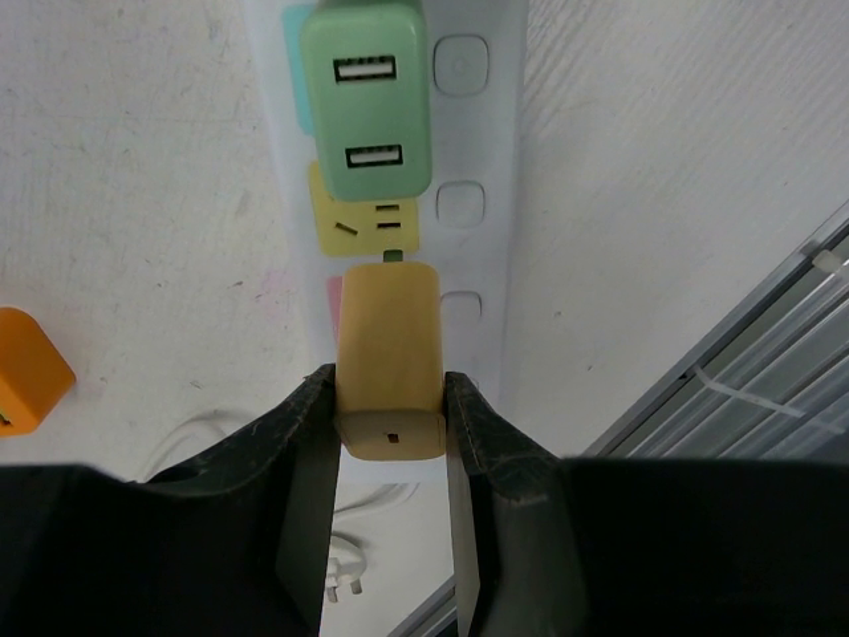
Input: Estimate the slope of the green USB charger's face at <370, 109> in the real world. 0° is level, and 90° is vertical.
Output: 4°
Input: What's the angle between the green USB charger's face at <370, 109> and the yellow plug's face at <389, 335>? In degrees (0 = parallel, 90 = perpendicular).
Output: 69°
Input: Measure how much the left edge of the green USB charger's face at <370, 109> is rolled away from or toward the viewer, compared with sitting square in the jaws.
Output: toward the viewer by 2°
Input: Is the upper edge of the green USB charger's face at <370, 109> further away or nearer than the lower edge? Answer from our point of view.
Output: nearer
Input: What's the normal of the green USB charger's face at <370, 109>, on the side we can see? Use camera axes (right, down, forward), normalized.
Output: x=0.04, y=0.64, z=-0.77
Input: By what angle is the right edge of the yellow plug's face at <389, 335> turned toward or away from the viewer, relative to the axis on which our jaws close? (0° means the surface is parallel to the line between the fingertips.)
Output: 0°
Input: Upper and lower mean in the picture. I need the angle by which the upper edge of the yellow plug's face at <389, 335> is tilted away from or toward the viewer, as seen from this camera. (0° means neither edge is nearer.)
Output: away from the viewer by 27°
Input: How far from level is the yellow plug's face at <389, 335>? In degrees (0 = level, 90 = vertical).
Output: 65°
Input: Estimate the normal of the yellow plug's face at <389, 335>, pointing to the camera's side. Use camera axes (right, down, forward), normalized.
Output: x=0.01, y=-0.49, z=-0.87
